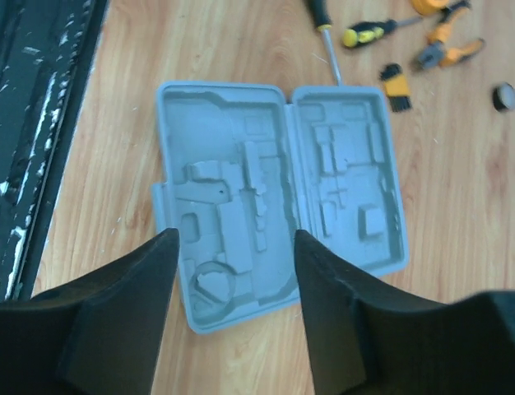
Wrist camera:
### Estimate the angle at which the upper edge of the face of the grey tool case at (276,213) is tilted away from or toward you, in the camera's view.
2 degrees away

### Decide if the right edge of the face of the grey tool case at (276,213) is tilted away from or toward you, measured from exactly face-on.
Away

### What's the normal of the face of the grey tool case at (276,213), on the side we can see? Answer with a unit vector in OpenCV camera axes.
(0.43, -0.08, -0.90)

